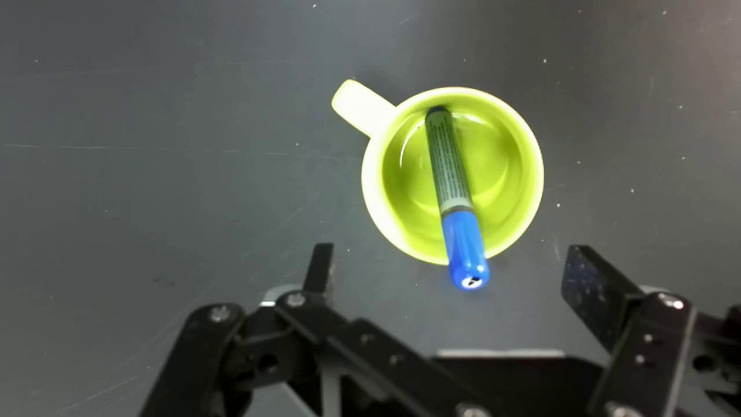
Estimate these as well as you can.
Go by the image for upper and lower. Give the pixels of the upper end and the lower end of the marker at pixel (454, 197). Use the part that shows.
(435, 106) and (473, 289)
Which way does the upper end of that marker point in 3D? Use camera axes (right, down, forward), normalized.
x=-0.01, y=-0.72, z=0.69
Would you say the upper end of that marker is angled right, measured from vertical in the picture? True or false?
False
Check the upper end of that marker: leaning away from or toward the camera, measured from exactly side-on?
Away
